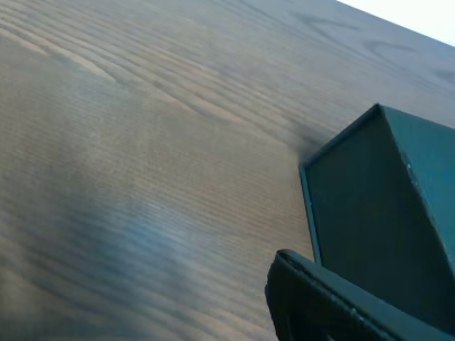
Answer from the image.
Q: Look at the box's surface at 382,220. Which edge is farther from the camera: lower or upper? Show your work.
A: Normal (right, down, forward): x=-0.85, y=-0.33, z=-0.41
Result: upper
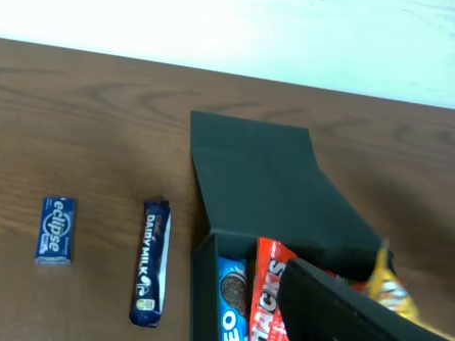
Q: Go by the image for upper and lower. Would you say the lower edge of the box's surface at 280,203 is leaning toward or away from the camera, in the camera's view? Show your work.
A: Normal (right, down, forward): x=0.29, y=-0.83, z=-0.47
Result: toward
